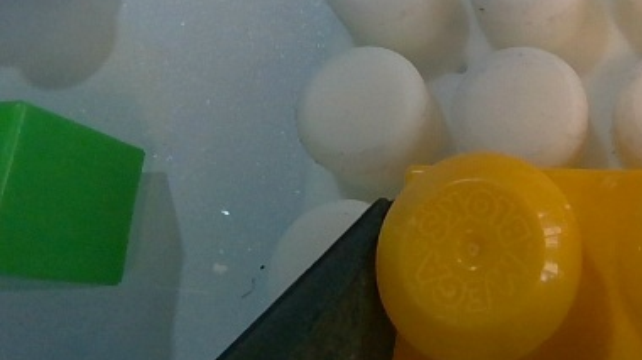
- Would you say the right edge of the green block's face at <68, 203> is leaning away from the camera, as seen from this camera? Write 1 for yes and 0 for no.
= 1
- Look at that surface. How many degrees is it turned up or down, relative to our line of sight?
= Down by 2°
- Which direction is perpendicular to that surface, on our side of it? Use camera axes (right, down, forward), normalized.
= [0.96, -0.01, -0.30]
